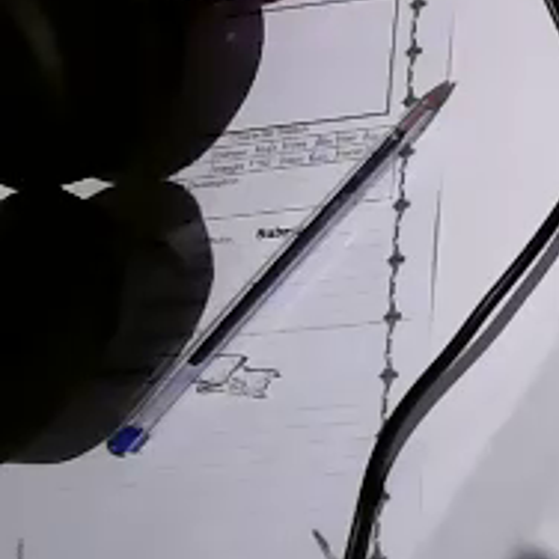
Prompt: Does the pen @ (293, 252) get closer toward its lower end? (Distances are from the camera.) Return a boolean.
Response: False

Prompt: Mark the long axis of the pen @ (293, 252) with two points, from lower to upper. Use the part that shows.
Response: (111, 453) and (451, 83)

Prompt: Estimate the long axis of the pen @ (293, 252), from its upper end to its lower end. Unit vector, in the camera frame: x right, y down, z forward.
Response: x=-0.56, y=0.70, z=0.44

